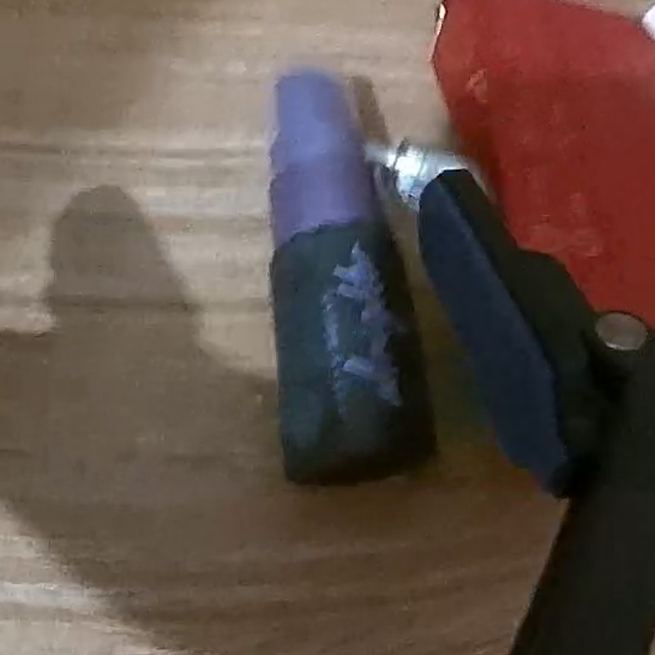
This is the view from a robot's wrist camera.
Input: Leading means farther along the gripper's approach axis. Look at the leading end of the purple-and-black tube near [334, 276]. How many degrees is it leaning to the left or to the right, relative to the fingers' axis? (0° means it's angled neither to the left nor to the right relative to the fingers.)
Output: 0 degrees
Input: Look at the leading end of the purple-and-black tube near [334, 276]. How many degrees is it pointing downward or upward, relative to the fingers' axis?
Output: Up by 23 degrees
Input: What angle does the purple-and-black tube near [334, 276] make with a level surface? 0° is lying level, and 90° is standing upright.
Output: 8 degrees
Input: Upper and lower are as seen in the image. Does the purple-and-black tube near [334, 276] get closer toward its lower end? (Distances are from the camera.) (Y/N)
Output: Y
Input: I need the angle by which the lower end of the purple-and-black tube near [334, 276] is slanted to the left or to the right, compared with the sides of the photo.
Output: Right by 7 degrees
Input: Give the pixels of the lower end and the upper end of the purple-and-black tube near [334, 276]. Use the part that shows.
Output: [357, 483] and [305, 68]
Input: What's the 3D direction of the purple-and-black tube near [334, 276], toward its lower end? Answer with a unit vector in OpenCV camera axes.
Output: [0.11, 0.90, -0.42]
